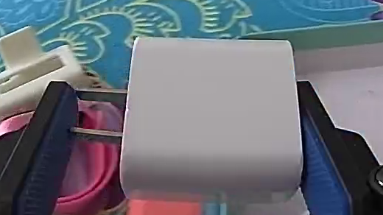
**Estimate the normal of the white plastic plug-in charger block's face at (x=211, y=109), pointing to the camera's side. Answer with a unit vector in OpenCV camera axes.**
[0.00, -0.43, -0.90]

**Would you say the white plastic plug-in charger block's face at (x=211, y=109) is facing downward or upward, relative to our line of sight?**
Up.

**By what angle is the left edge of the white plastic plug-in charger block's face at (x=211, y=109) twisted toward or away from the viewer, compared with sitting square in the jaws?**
Away by 2 degrees.

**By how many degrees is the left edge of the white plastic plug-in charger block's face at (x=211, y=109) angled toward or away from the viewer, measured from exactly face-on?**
Toward by 2 degrees.

